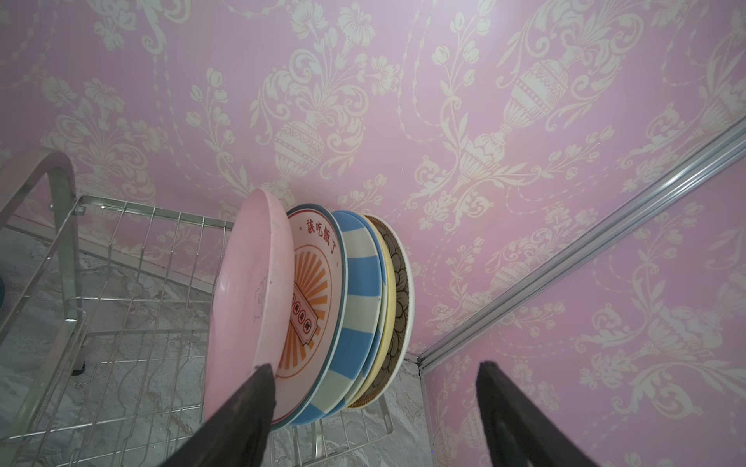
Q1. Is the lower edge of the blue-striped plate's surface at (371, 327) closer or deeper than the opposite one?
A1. Closer

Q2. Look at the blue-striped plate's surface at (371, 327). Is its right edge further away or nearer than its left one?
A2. Nearer

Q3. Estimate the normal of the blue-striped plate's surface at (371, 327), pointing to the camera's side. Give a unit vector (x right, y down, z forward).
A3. [-0.55, -0.41, -0.73]

